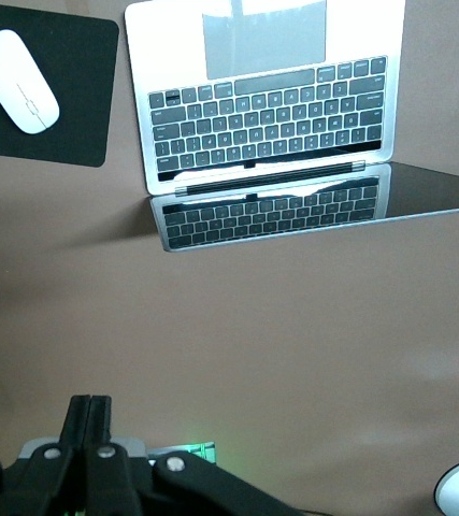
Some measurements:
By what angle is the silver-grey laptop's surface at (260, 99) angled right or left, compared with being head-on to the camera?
18 deg right
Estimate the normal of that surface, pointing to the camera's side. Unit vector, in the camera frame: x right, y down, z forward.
x=0.25, y=0.35, z=-0.90
